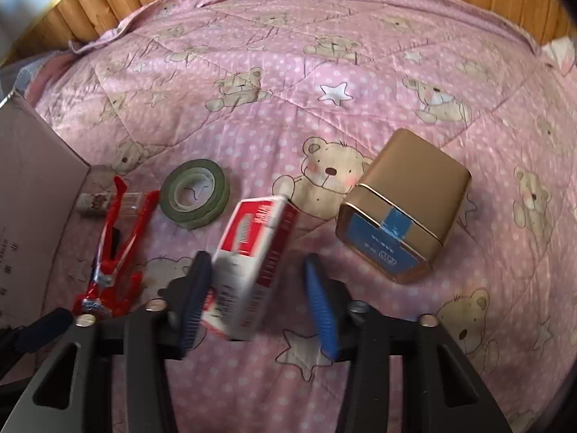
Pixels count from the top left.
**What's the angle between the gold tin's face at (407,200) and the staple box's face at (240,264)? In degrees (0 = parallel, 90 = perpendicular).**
23 degrees.

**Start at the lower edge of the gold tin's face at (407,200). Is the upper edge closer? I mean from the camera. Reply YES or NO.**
NO

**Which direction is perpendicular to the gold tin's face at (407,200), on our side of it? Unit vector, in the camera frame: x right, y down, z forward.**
(-0.08, -0.37, -0.93)

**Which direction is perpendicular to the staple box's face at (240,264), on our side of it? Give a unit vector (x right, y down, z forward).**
(-0.45, -0.41, -0.79)

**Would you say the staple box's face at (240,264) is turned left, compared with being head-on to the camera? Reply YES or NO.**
YES

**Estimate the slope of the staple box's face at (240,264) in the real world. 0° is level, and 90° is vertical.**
21 degrees.

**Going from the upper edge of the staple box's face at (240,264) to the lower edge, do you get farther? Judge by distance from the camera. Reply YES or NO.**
NO

